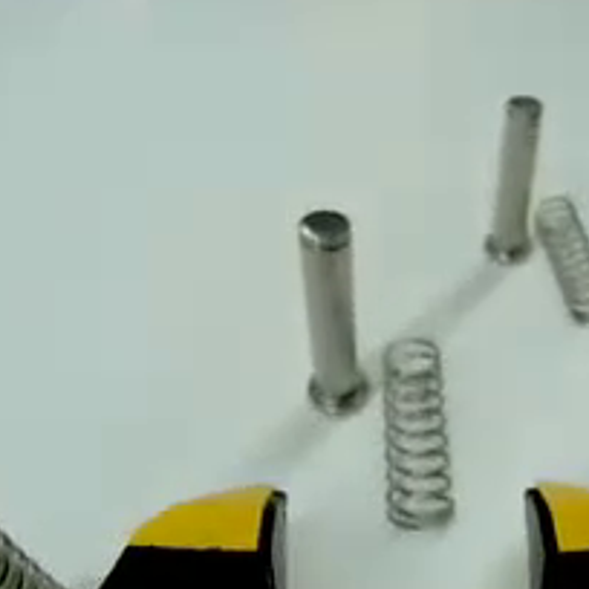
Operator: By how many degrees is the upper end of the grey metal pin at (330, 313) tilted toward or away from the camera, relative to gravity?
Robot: Toward by 1°.
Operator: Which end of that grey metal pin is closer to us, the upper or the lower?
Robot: Upper.
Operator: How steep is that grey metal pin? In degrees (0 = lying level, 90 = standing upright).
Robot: 89°.
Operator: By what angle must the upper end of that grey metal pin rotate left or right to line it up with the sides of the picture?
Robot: Turn it right by 5°.
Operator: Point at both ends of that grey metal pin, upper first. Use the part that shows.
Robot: (322, 211) and (339, 414)
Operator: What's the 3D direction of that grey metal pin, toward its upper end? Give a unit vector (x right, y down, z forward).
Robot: [-0.09, -0.74, -0.67]
